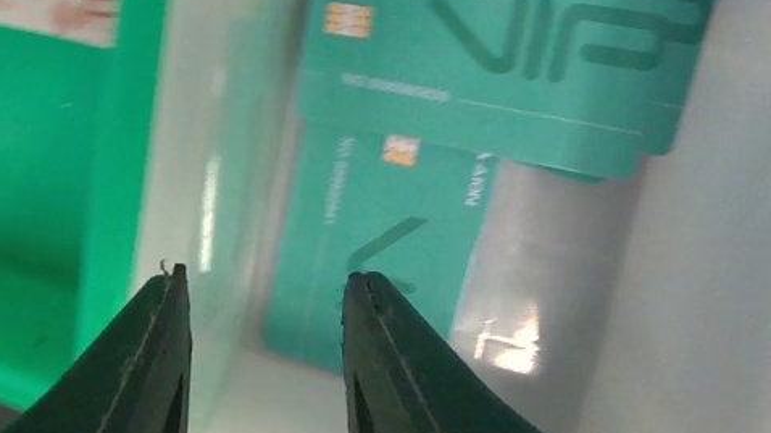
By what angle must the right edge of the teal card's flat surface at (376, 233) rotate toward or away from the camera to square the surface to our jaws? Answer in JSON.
{"turn": "away", "degrees": 13}
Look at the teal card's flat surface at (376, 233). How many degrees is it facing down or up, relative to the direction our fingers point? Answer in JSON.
{"direction": "up", "degrees": 16}
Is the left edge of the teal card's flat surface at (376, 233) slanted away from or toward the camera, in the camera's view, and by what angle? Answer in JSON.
{"direction": "away", "degrees": 3}
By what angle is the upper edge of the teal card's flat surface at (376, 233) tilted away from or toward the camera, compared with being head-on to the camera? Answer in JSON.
{"direction": "toward", "degrees": 23}
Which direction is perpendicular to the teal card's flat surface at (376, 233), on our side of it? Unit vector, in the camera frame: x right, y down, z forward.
x=-0.04, y=0.37, z=-0.93
